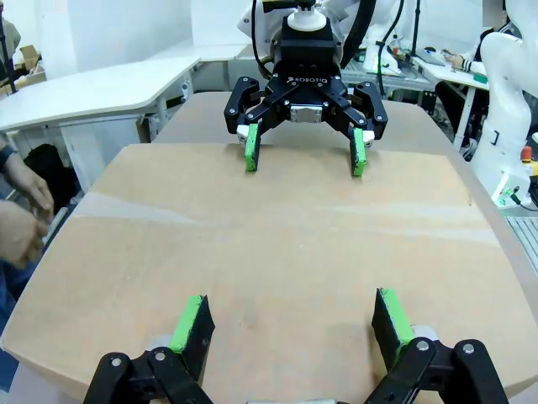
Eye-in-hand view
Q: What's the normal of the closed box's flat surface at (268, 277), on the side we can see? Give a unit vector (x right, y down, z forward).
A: [-0.01, -0.79, -0.62]
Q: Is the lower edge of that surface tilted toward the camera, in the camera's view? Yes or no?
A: yes
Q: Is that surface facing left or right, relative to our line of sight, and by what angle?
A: 1 degree left
